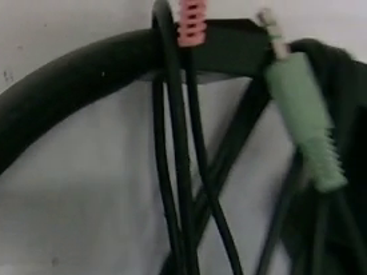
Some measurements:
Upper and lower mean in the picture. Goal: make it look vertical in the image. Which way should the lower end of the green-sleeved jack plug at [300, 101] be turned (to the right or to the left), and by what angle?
turn it 21 degrees to the left
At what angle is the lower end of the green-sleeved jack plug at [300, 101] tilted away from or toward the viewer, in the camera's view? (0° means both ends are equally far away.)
7 degrees toward the viewer
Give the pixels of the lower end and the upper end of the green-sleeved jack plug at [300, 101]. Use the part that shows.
[334, 190] and [265, 8]
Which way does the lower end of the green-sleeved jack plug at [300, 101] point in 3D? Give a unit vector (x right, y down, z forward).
(0.39, 0.91, -0.15)
